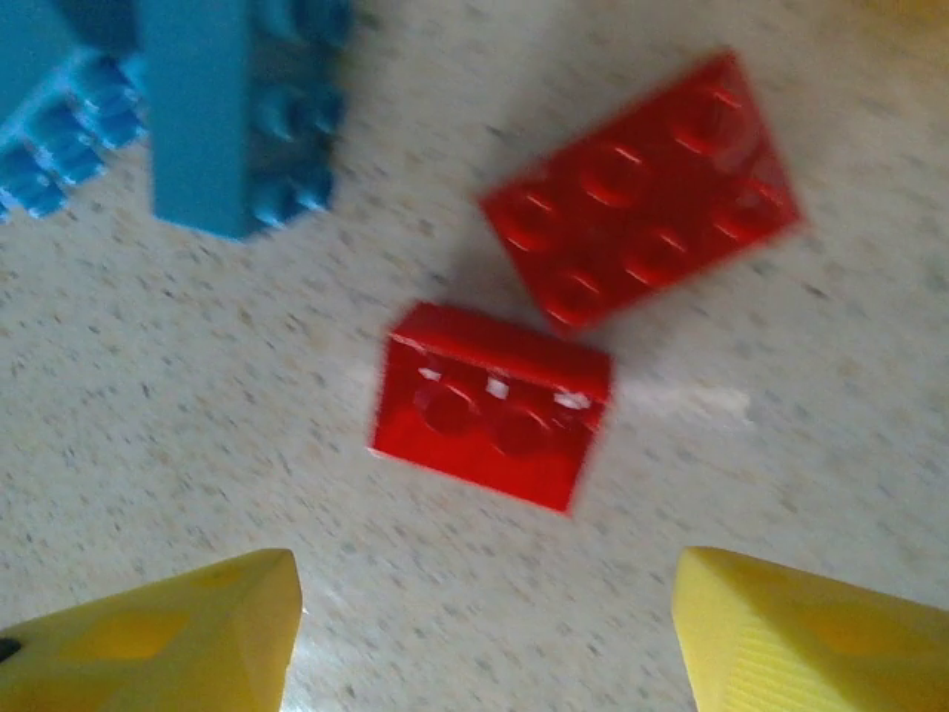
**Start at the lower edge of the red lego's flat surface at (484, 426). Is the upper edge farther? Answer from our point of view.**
Nope.

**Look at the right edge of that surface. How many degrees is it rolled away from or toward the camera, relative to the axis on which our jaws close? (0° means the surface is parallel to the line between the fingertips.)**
Toward by 12 degrees.

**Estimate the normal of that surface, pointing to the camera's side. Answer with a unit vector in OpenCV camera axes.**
(-0.22, 0.38, -0.90)

